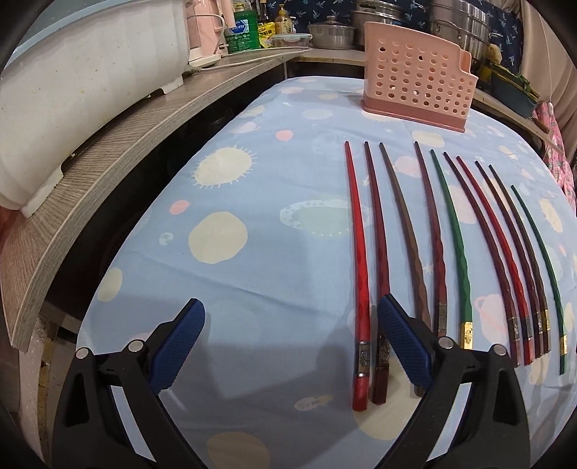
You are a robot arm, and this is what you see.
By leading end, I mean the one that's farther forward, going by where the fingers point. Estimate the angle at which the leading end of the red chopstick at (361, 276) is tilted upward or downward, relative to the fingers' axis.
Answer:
39° upward
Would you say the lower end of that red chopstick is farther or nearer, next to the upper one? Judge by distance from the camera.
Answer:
Nearer
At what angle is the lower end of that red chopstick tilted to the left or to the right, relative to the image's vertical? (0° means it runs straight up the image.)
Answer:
3° to the right
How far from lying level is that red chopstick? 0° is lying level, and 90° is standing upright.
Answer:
0°
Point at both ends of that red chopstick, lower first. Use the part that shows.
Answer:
(358, 411) and (345, 141)
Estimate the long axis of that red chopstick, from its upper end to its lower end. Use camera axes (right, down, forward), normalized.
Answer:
[-0.11, 0.80, -0.58]
